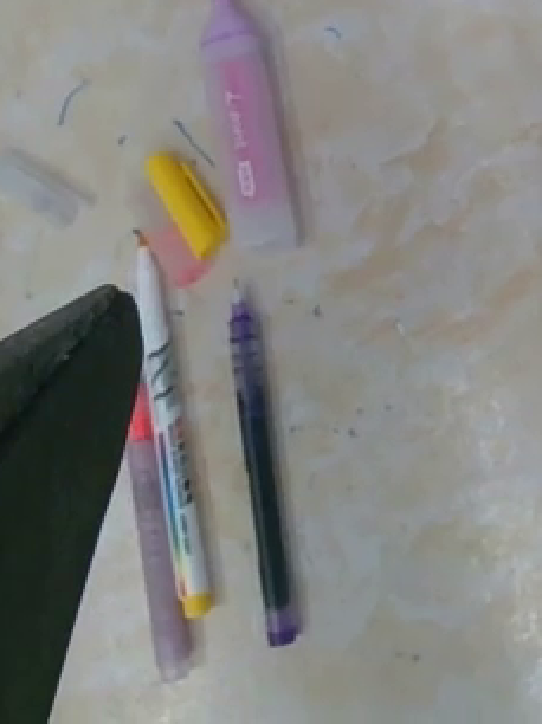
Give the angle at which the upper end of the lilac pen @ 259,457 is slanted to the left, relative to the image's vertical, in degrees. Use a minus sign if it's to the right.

7

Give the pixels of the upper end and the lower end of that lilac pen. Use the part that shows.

237,283 and 283,645

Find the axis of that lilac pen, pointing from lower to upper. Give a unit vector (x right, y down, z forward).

(-0.14, -0.99, 0.02)

